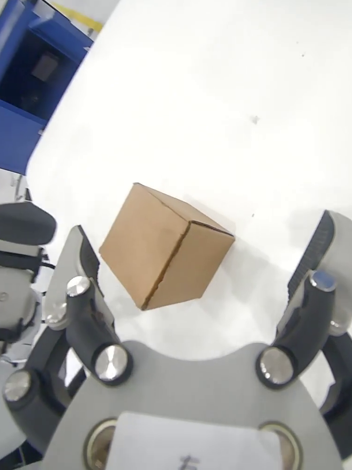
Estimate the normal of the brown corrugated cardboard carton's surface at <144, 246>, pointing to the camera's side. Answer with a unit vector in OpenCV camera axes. (-0.60, -0.11, -0.80)
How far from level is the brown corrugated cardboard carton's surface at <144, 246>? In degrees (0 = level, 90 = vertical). 1°
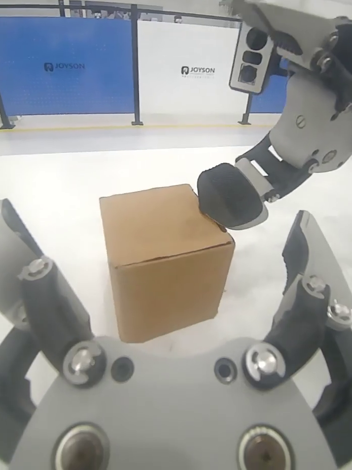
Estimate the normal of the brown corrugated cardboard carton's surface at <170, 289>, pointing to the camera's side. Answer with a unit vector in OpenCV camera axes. (0.31, 0.61, -0.73)
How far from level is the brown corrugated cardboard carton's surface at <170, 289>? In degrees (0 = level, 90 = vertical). 90°
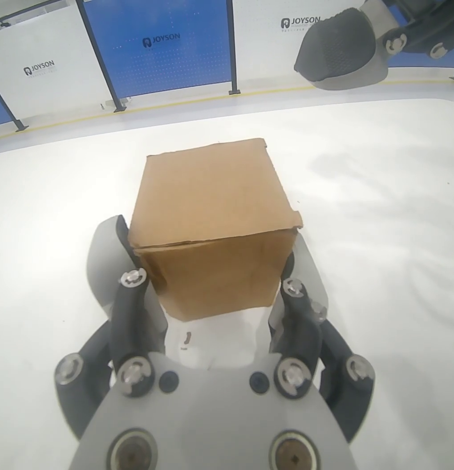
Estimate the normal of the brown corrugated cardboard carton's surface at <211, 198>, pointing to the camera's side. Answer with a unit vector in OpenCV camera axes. (-0.06, -0.62, -0.78)
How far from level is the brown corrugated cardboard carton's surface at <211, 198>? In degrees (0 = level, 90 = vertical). 4°
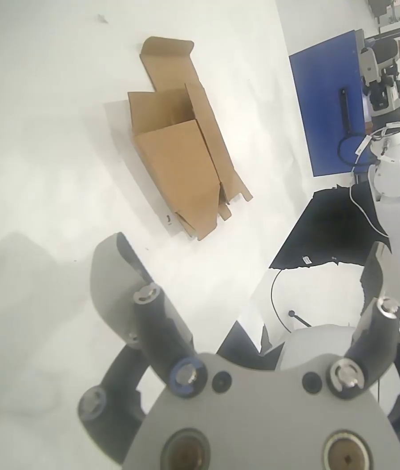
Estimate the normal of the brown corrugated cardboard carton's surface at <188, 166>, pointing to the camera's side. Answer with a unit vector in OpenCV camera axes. (0.66, 0.06, -0.75)
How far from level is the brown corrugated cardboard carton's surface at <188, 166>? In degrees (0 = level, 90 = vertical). 3°
